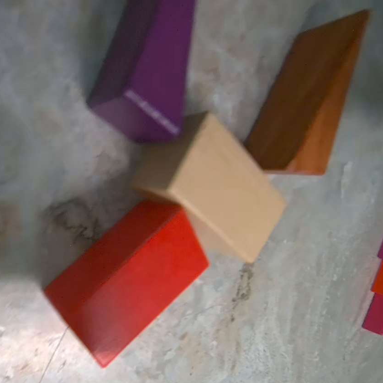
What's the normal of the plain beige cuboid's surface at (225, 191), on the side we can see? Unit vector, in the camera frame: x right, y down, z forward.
[0.65, 0.09, -0.75]
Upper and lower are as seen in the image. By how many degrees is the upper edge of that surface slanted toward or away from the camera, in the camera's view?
9° toward
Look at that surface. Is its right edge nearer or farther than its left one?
farther
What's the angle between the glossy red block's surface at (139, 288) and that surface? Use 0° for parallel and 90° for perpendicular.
5°
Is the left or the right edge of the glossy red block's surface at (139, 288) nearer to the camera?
left
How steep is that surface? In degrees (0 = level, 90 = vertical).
6°
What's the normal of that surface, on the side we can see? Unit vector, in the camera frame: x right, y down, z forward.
[0.63, 0.01, -0.78]
